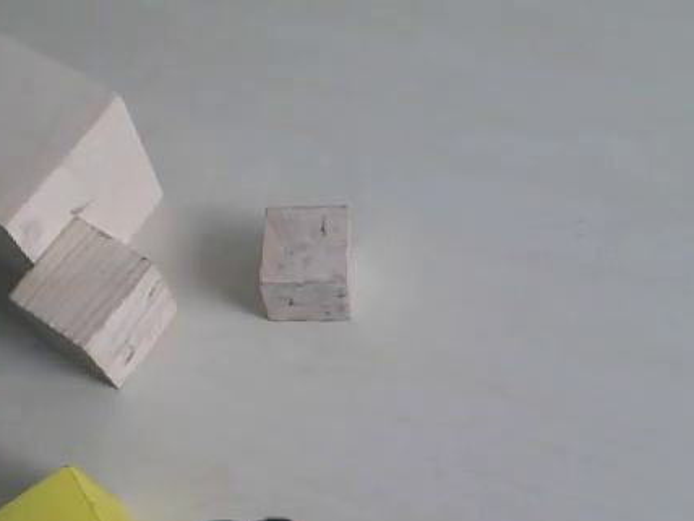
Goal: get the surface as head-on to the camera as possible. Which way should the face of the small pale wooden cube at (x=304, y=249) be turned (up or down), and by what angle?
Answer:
turn it 30 deg down
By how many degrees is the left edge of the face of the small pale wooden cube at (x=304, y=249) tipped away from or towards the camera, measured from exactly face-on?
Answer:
6 deg away
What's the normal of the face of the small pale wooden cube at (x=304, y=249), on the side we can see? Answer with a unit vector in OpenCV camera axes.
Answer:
x=-0.04, y=-0.49, z=-0.87
